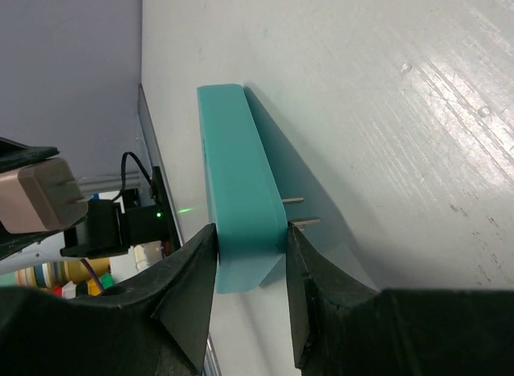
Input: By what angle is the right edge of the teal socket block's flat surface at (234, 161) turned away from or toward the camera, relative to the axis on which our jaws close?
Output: away from the camera by 3 degrees
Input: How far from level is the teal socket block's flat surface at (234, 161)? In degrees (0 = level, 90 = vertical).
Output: 80 degrees
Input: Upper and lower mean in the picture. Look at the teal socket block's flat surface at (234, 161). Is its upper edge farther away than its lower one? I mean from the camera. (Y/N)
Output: Y
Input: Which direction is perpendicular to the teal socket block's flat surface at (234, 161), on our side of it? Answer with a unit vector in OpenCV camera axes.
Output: x=0.04, y=-0.70, z=-0.71
